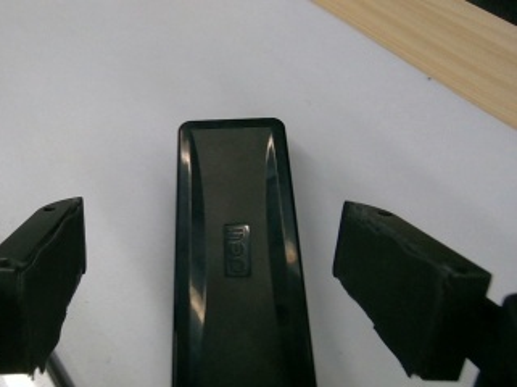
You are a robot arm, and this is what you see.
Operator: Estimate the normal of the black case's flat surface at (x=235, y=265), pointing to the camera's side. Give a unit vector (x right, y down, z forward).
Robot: [0.10, -0.41, -0.91]
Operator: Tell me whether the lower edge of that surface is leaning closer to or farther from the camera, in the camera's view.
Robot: closer to the camera
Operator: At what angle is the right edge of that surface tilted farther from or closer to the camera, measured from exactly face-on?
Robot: 3 degrees farther from the camera
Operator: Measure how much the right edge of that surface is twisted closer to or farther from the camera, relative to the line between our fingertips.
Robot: 7 degrees closer to the camera
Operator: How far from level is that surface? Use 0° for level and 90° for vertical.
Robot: 1 degree
